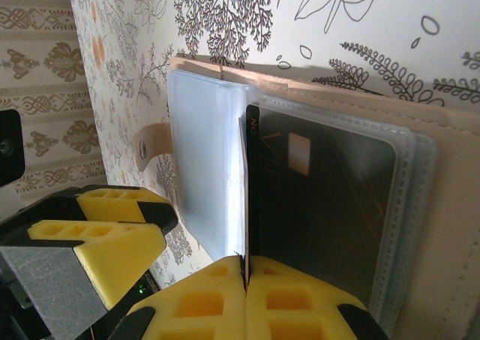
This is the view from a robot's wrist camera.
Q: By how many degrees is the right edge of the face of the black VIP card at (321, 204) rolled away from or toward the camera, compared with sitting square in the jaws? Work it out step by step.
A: Normal (right, down, forward): [-0.79, 0.23, -0.57]
Line between the fingertips: [1.00, -0.02, -0.01]
Result: Toward by 52°
